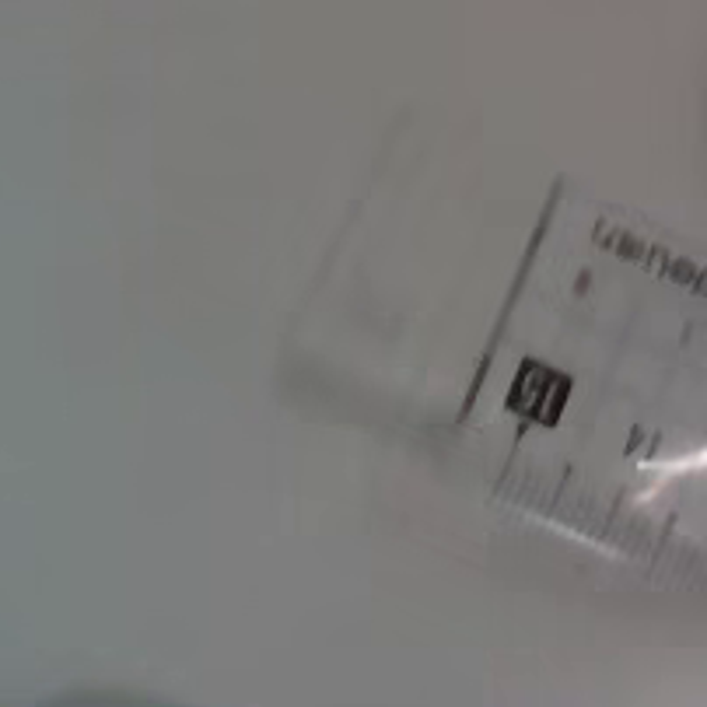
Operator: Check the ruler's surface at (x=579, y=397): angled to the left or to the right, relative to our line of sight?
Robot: right
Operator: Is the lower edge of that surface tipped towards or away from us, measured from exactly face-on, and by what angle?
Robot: 5 degrees towards
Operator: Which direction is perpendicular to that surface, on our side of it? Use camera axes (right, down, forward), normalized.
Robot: [0.32, -0.10, -0.94]
